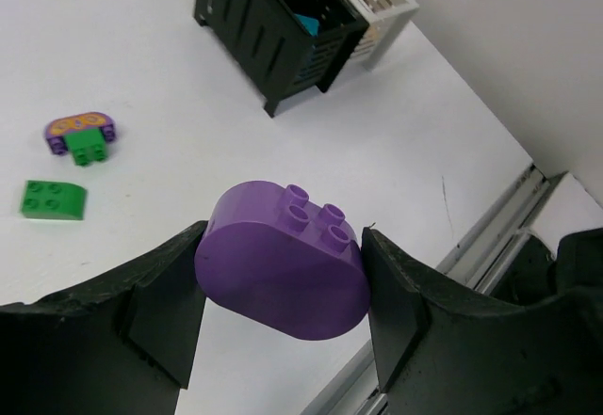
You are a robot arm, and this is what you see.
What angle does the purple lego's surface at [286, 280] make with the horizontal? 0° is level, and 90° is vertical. 51°
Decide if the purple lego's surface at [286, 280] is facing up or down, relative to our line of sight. down
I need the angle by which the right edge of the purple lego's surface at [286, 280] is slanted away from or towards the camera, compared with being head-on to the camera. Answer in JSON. {"direction": "towards", "degrees": 3}
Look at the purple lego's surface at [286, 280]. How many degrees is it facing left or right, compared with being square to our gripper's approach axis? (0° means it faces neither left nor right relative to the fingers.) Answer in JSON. {"direction": "none", "degrees": 0}
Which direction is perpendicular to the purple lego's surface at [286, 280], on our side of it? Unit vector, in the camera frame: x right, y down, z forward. (0.00, 0.42, -0.91)
